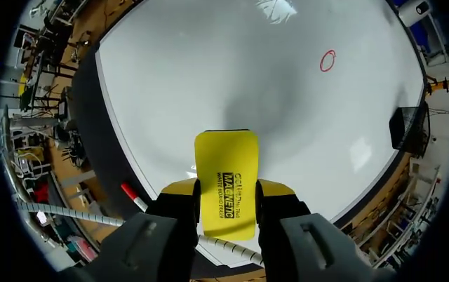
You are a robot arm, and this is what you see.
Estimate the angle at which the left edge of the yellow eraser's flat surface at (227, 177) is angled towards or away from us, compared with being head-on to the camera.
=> 4° away.
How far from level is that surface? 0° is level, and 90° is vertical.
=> 3°.
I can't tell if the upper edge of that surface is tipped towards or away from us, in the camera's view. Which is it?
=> Towards.
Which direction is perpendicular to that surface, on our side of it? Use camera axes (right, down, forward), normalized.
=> [-0.09, 0.12, -0.99]
